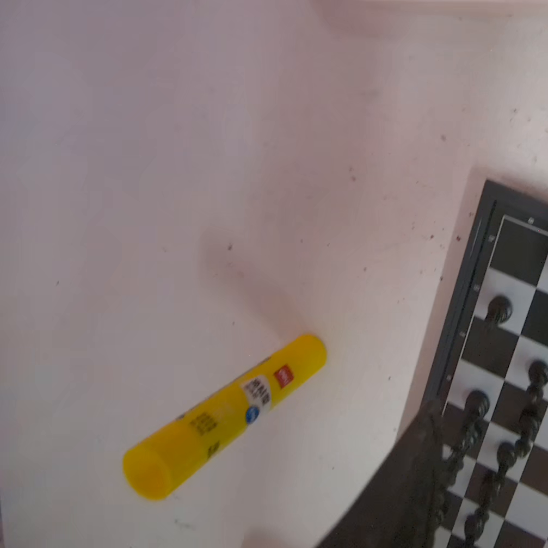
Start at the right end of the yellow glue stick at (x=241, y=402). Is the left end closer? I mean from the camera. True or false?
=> true
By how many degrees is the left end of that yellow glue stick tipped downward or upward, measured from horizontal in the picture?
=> down by 37°
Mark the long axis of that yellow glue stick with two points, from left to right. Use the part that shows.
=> (x=130, y=487) and (x=322, y=341)
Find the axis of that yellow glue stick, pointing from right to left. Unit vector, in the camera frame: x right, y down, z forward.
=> x=-0.70, y=0.32, z=-0.64
